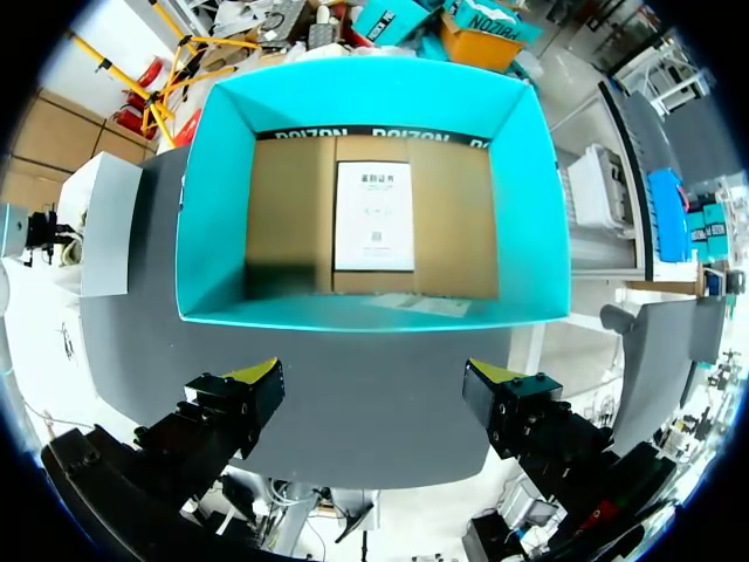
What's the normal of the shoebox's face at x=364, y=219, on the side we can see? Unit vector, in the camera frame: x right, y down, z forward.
(0.01, 0.03, -1.00)
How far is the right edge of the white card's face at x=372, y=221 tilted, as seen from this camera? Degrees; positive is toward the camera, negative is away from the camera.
0
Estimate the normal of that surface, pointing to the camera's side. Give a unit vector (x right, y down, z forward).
(0.01, 0.02, -1.00)
